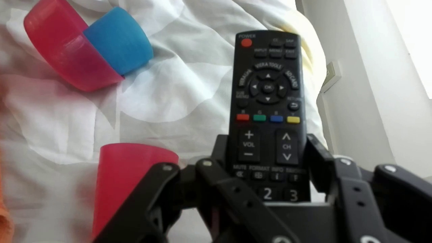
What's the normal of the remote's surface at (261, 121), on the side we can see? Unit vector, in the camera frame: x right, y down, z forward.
(-0.11, -0.33, -0.94)
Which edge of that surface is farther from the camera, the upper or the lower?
Upper
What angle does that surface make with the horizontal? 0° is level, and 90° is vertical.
19 degrees
